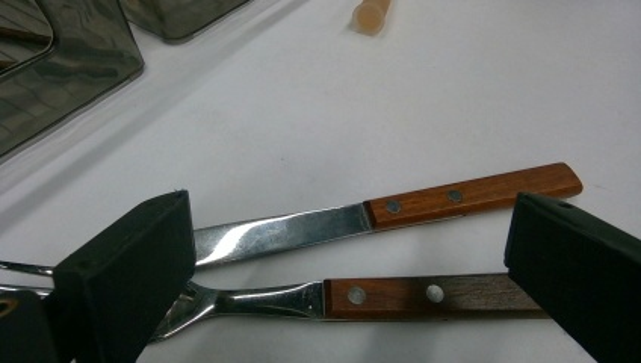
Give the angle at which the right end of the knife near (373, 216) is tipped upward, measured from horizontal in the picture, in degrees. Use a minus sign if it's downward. 11
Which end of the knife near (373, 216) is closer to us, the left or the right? left
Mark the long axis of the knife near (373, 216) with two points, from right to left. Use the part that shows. (578, 174) and (195, 251)
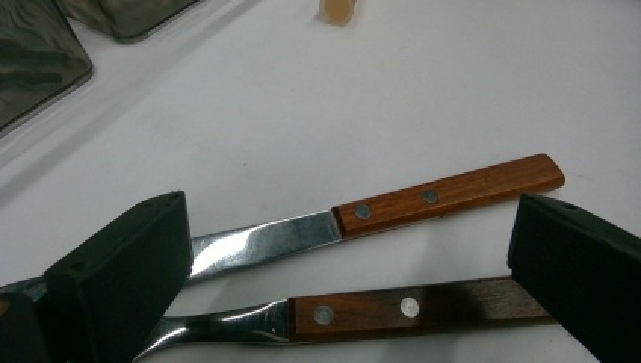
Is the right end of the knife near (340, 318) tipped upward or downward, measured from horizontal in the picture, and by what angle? up by 5 degrees
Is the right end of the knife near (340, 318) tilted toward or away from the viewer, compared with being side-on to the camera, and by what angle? away by 5 degrees
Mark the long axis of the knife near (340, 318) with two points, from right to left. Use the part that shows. (547, 298) and (139, 336)
